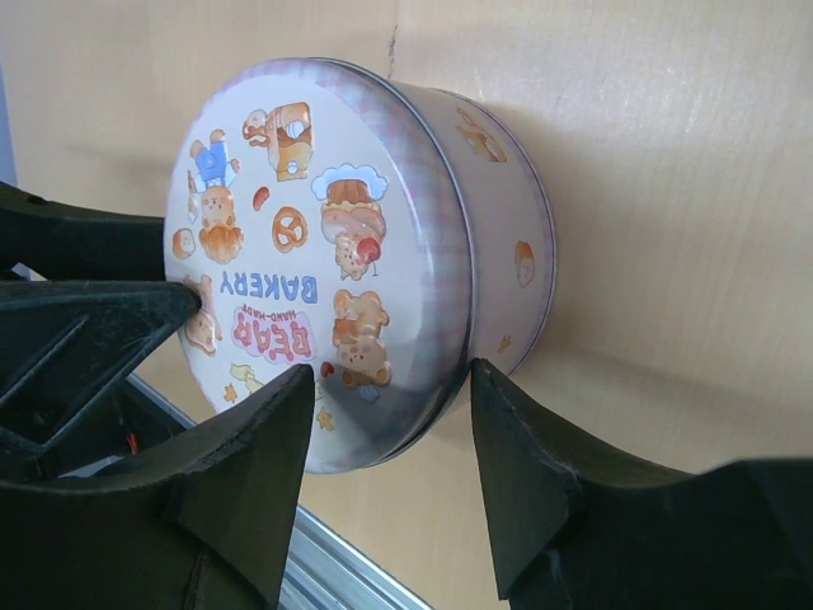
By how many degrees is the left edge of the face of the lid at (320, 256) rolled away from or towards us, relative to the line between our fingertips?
36 deg away

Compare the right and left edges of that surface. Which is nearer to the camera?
Right

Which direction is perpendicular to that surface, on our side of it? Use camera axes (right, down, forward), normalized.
[-0.60, 0.15, -0.79]

